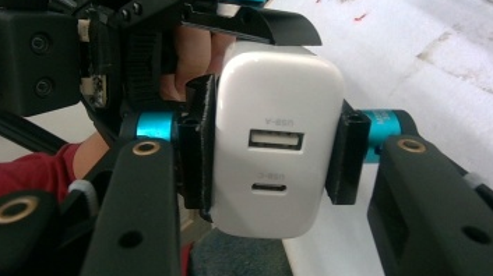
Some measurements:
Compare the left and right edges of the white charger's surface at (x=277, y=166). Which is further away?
right
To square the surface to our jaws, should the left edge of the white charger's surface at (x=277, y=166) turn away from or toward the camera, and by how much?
turn it away from the camera by 2°
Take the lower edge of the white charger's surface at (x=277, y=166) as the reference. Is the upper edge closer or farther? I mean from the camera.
closer
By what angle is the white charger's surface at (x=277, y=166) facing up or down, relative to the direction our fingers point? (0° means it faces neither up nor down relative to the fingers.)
down by 2°
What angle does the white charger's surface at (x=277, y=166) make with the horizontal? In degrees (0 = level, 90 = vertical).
79°
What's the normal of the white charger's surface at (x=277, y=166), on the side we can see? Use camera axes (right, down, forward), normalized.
x=0.07, y=0.41, z=-0.91
